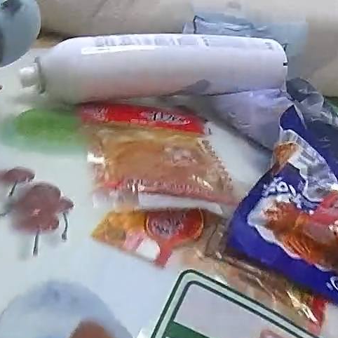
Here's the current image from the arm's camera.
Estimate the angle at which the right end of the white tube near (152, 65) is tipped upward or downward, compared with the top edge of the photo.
2 degrees up

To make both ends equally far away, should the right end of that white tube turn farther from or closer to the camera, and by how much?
turn it 22 degrees closer to the camera

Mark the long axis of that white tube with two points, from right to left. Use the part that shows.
(286, 68) and (19, 78)

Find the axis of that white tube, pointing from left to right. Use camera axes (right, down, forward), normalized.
[0.92, -0.10, 0.37]

